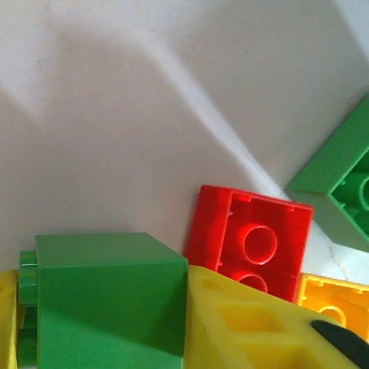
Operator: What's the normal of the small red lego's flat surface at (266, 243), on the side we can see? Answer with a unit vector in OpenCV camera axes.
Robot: [0.32, 0.06, -0.94]
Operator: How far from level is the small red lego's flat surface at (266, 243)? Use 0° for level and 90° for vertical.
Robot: 6°
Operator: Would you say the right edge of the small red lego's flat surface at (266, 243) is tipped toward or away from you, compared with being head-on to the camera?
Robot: away
